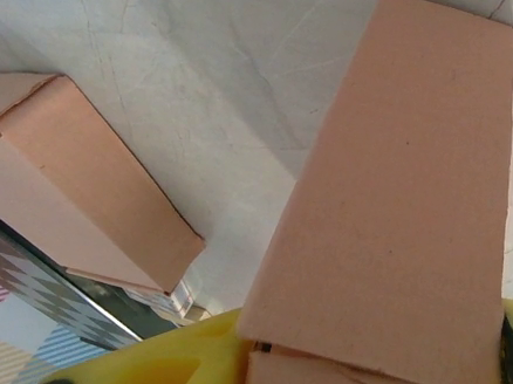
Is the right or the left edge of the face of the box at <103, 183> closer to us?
left
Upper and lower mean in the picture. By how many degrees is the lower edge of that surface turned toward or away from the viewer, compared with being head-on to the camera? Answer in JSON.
{"direction": "away", "degrees": 12}
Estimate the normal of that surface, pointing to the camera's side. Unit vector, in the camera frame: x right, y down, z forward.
(0.77, 0.18, -0.62)
